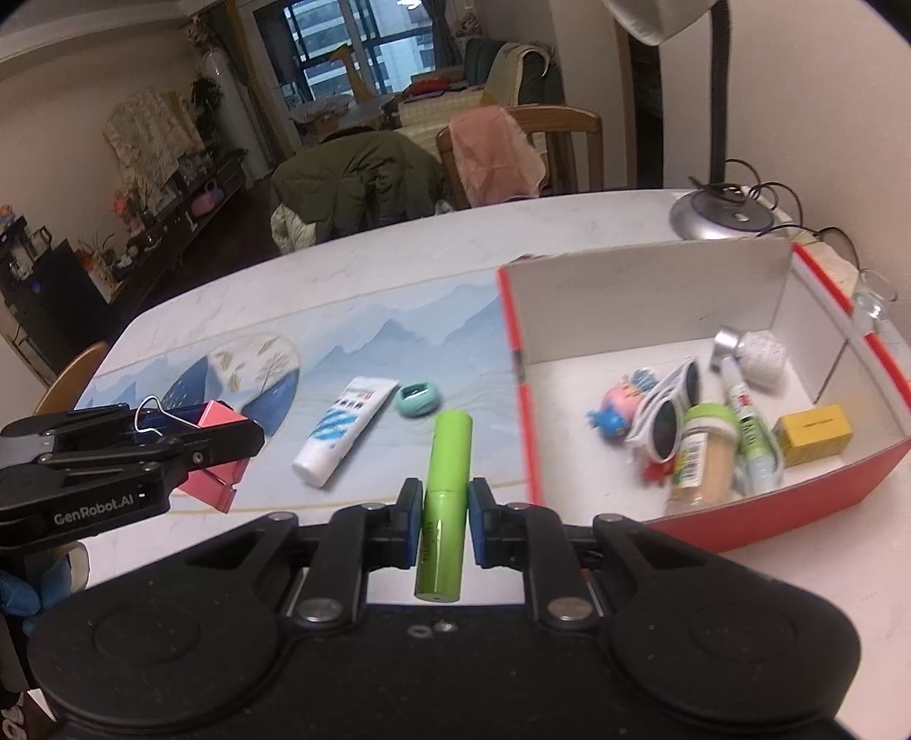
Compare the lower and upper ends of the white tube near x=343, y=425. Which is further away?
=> The upper end
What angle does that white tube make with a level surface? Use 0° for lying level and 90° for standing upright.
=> 7°
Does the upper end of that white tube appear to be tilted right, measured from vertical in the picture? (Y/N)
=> Y
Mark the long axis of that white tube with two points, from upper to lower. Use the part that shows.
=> x=385, y=370 and x=301, y=480
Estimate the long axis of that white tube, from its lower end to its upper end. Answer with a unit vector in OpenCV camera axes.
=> (0.39, -0.63, 0.67)
